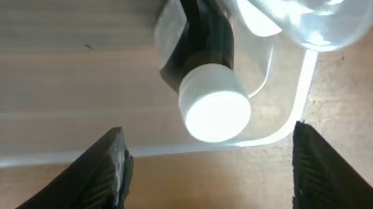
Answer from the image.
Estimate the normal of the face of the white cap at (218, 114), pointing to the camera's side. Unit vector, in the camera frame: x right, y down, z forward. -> (0.16, 0.54, -0.83)
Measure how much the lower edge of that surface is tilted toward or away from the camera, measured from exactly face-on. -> Away from the camera by 35°.
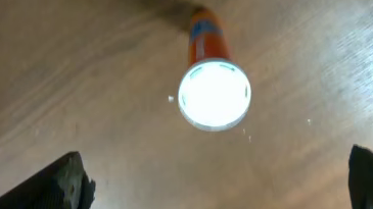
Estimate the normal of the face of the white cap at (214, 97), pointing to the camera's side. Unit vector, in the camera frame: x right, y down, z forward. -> (-0.05, 0.45, -0.89)
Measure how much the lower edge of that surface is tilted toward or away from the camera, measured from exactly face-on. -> Away from the camera by 26°.
